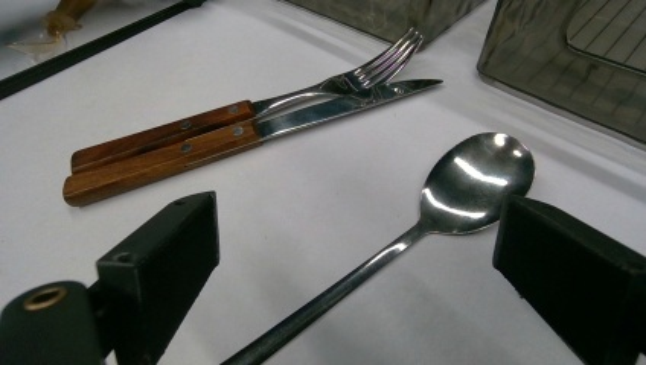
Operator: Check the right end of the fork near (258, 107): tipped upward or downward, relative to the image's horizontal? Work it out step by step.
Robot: Ends: right (427, 59); left (68, 163)
Result: Up
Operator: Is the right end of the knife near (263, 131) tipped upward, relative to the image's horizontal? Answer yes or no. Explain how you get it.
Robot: Ends: right (440, 76); left (62, 194)
Result: Yes
